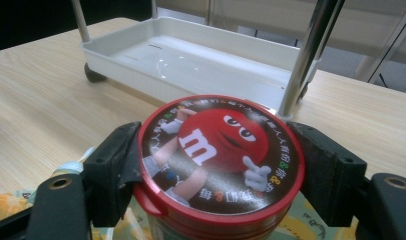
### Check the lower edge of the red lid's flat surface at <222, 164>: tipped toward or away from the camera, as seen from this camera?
toward the camera

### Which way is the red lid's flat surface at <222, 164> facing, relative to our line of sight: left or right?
right

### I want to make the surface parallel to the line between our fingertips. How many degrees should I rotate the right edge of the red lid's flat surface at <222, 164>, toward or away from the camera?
turn it 3 degrees toward the camera

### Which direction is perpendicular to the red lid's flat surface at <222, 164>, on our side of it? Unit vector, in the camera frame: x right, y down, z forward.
[0.09, -0.74, -0.67]

